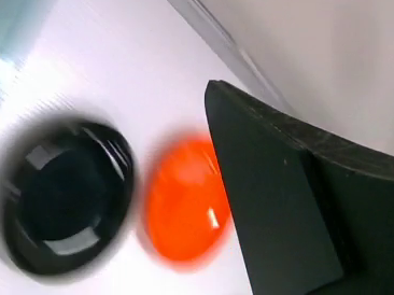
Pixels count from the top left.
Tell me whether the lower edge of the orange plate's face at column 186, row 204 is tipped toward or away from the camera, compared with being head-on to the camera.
Away.
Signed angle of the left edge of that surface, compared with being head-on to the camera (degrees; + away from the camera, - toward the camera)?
-49
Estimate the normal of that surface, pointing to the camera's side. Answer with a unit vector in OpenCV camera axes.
(0.74, 0.21, -0.64)
